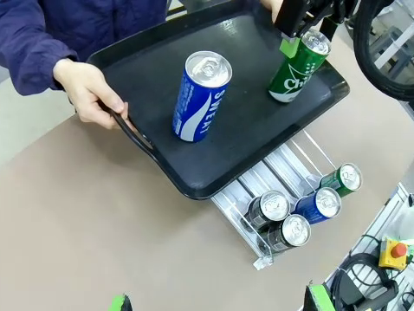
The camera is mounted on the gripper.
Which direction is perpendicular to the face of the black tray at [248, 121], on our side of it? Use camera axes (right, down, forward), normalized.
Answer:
(0.22, -0.38, -0.90)
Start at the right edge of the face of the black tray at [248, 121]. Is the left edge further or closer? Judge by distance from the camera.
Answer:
Closer
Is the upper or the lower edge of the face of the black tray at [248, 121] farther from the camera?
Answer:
Upper
